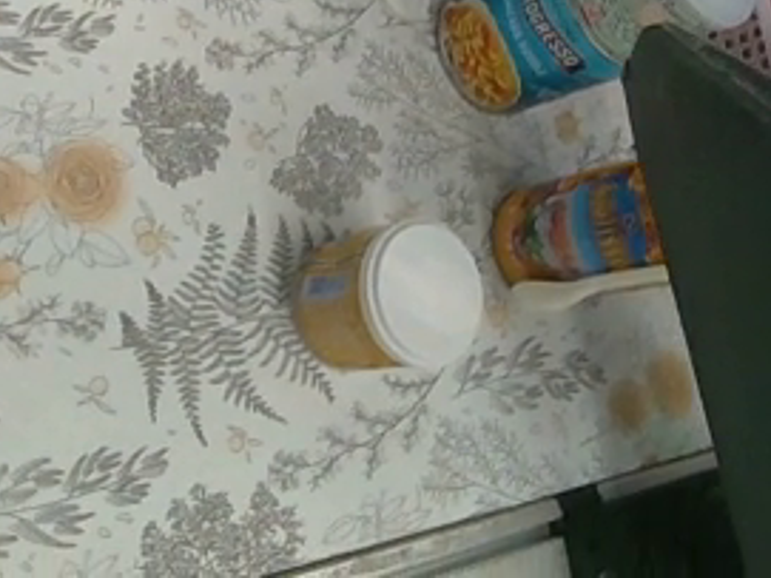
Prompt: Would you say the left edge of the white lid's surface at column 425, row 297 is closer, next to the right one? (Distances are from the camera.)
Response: Yes

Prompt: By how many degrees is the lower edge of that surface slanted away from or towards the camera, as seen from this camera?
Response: 5° towards

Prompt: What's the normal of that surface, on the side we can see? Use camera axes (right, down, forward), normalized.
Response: (0.56, -0.07, -0.82)

